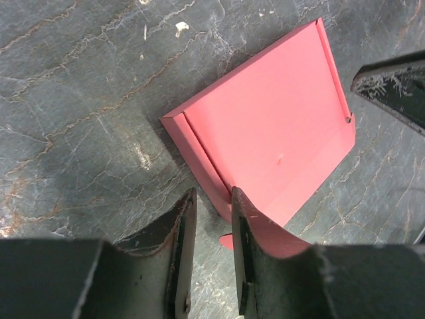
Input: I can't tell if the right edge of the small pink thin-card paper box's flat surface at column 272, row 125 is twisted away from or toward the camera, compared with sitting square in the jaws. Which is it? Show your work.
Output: Normal (right, down, forward): x=0.53, y=0.09, z=-0.85
Line between the fingertips: x=1.00, y=-0.01, z=-0.01
Result: away from the camera
